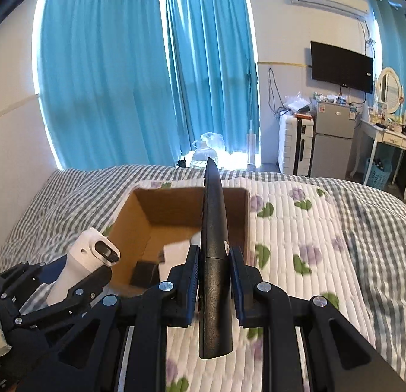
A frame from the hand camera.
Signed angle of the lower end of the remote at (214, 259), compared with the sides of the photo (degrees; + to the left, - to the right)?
-1
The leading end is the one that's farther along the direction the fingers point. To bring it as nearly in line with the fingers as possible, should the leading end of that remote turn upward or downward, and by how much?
Turn it 30° down
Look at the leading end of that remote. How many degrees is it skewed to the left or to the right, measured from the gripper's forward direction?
1° left
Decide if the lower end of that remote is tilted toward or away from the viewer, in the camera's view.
Toward
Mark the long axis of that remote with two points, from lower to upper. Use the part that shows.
(217, 359) and (212, 158)
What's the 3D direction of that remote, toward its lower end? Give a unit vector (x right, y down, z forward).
(-0.03, 0.69, -0.73)
